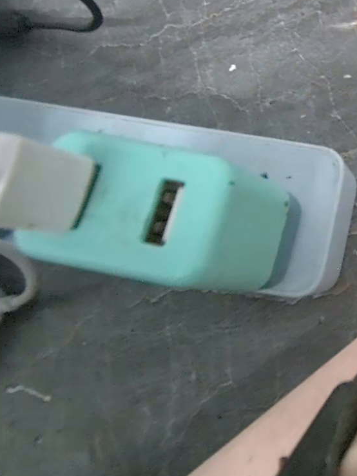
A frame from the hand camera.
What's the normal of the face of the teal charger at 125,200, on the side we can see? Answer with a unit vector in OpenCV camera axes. (-0.49, -0.12, -0.86)
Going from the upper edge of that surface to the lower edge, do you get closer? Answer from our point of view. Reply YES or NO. YES
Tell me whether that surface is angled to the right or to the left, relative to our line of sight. to the left
